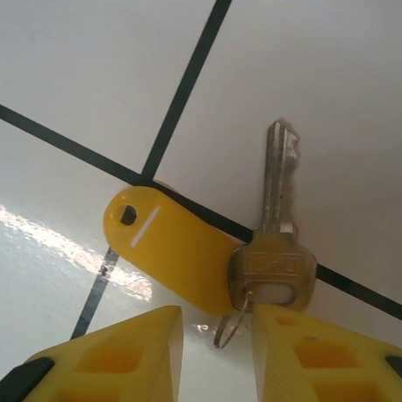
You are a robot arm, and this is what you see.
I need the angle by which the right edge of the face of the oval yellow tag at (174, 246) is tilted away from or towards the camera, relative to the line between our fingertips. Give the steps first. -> Normal (right, down, forward): (-0.14, 0.19, -0.97)
Line between the fingertips: (1.00, -0.02, -0.04)
Result: Towards by 6 deg
